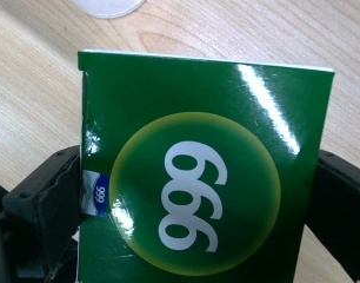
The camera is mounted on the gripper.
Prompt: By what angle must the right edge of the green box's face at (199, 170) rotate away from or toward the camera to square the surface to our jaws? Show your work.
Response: Normal (right, down, forward): x=-0.01, y=0.17, z=-0.98
Line between the fingertips: x=1.00, y=0.01, z=0.06
Result: Turn it 4° away from the camera

